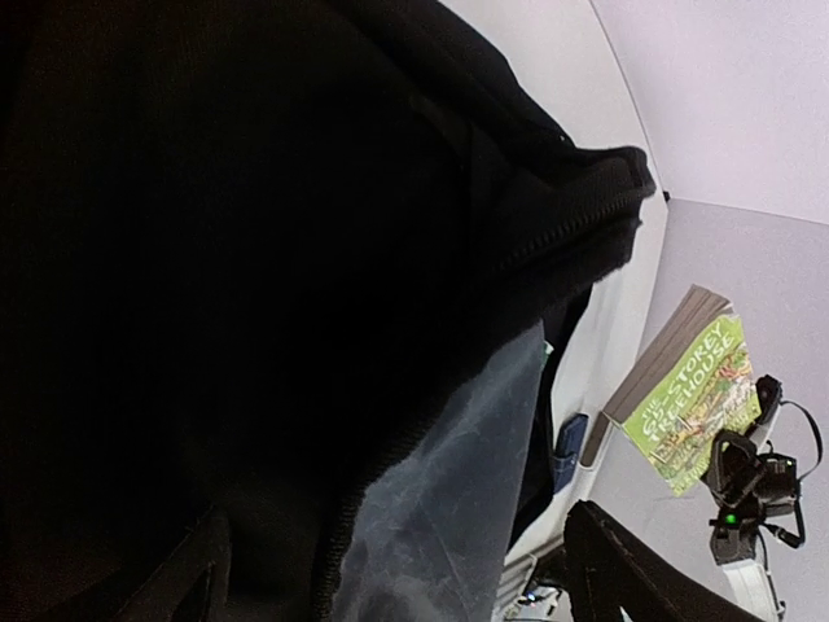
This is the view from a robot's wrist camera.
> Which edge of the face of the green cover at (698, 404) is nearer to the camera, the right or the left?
left
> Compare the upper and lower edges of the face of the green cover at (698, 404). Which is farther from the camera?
lower
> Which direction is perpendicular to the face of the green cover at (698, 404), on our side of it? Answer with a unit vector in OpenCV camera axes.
x=0.23, y=0.41, z=-0.89
